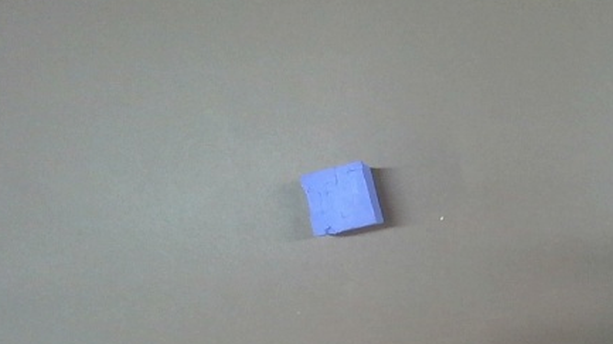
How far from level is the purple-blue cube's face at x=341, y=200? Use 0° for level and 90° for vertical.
1°
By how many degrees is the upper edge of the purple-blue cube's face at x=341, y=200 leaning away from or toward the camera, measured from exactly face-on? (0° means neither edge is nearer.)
3° away
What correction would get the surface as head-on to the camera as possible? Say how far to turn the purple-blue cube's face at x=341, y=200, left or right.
turn it 11° right
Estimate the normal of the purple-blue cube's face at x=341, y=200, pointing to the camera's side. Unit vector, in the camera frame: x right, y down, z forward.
[-0.26, -0.09, -0.96]
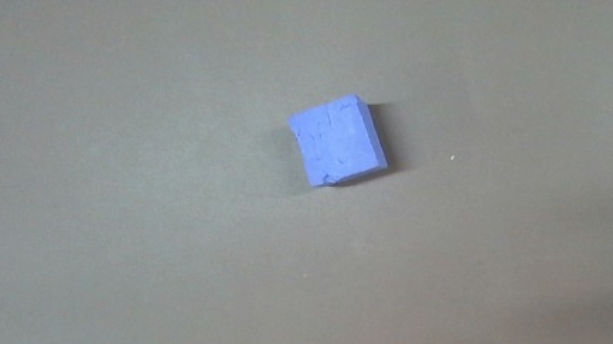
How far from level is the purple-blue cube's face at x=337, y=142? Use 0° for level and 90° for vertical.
2°
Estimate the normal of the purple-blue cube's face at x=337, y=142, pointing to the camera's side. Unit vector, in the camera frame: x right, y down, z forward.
[-0.29, -0.02, -0.96]
